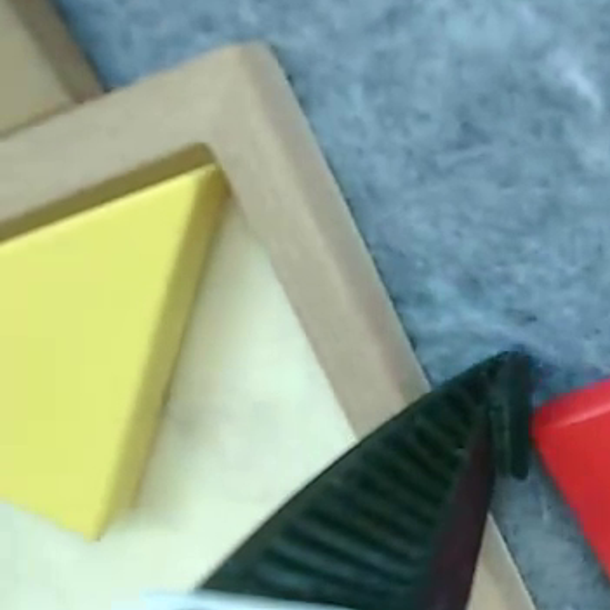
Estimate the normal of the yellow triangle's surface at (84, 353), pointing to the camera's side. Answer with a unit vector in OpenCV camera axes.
(-0.37, 0.45, -0.82)
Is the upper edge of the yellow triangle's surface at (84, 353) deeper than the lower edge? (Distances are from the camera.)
no
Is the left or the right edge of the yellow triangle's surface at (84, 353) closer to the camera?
right
